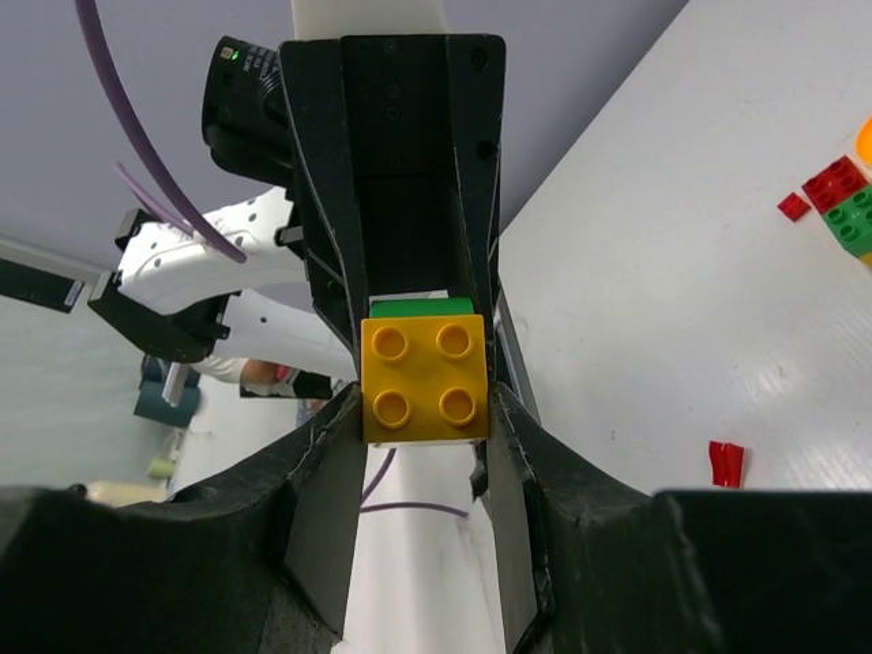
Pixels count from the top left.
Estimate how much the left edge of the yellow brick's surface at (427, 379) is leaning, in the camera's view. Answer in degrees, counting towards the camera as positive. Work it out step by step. Normal (right, down, forward): [0.03, -0.20, -0.98]
Result: 1
